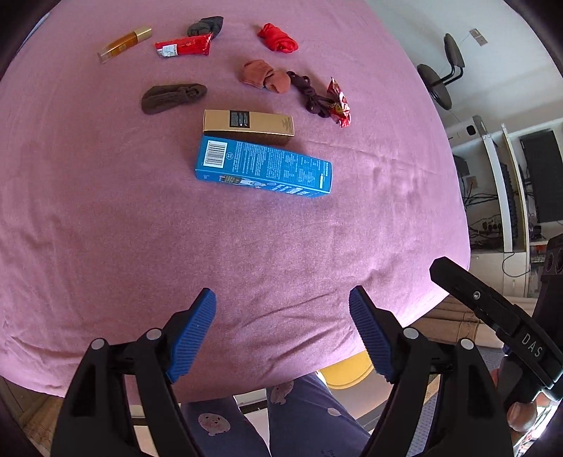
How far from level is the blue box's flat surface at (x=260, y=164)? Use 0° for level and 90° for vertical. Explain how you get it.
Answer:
Normal (right, down, forward): x=0.33, y=-0.01, z=-0.94
Up: x=0.32, y=-0.10, z=-0.94
Result: 5°
